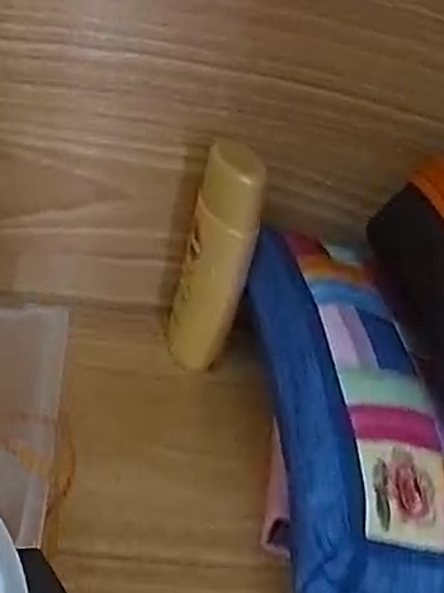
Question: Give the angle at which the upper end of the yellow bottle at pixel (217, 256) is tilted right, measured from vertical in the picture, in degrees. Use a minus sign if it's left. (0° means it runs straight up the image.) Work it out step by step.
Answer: Ends: upper (241, 143); lower (186, 367)
Result: 14

